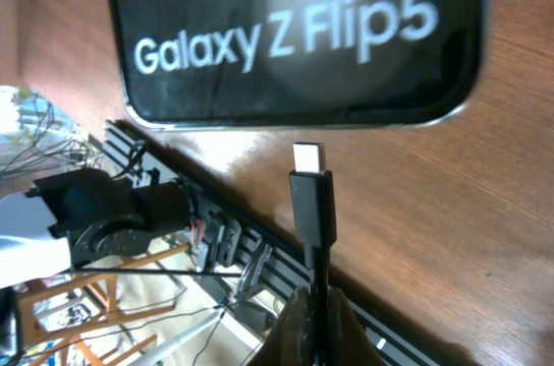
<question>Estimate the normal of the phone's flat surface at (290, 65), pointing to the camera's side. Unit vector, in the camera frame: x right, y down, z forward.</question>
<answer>(-0.54, 0.24, -0.81)</answer>
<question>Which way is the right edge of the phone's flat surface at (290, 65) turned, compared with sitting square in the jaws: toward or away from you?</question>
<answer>Toward.</answer>
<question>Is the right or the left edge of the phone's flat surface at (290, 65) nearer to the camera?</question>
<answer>Right.</answer>
